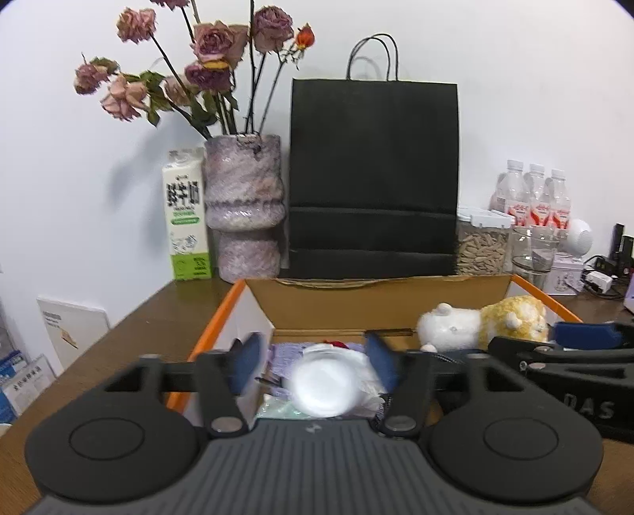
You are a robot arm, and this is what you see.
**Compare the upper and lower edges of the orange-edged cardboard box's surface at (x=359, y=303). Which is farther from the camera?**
the lower edge

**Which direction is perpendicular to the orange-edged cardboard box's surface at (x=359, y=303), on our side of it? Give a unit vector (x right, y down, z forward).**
(0.00, 0.33, -0.94)

